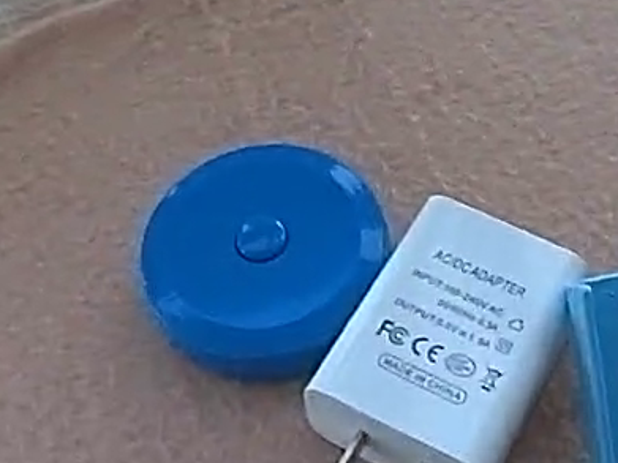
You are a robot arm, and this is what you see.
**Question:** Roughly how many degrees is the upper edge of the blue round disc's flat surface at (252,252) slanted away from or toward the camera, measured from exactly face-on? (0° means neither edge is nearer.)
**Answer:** away from the camera by 30 degrees

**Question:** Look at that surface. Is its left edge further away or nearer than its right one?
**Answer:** further away

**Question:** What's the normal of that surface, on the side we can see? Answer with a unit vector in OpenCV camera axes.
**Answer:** [-0.09, -0.52, -0.85]

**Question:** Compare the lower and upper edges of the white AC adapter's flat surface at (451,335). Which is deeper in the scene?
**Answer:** the upper edge

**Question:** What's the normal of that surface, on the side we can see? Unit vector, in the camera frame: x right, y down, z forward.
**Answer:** [-0.09, -0.55, -0.83]

